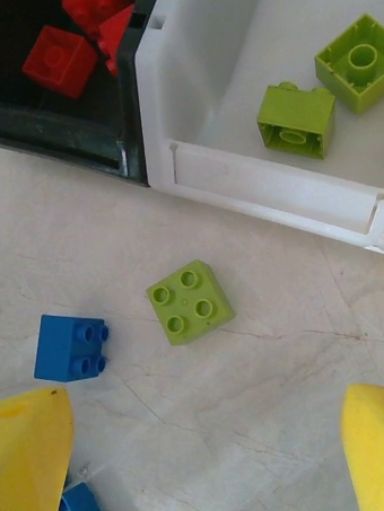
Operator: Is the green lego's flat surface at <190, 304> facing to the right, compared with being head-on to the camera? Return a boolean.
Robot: false
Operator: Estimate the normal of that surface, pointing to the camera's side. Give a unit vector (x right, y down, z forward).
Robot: [-0.30, -0.18, -0.94]
